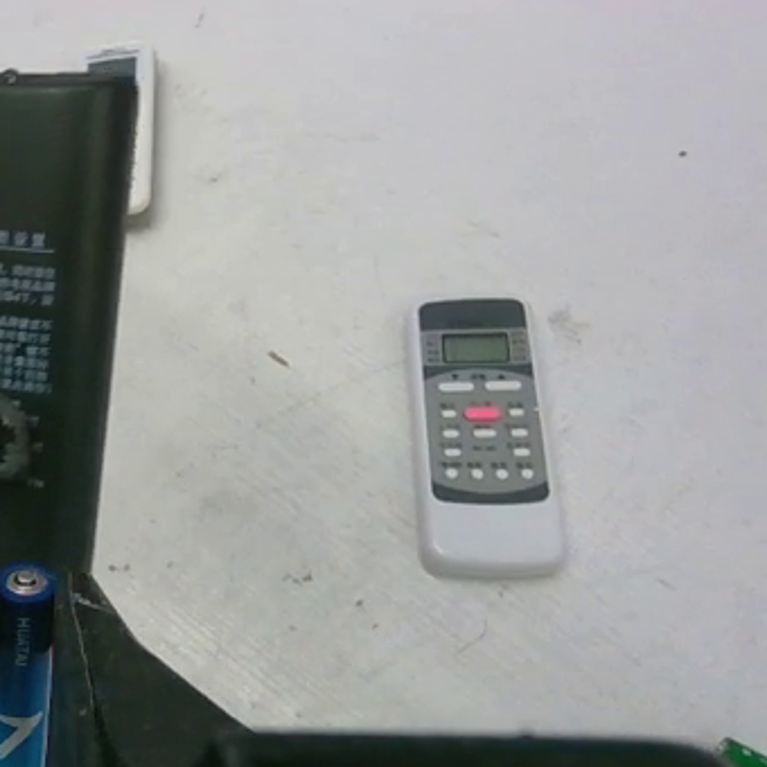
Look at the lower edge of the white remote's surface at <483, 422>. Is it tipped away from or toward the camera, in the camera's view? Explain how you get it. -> Normal (right, down, forward): x=0.06, y=-0.53, z=-0.85
Result: toward
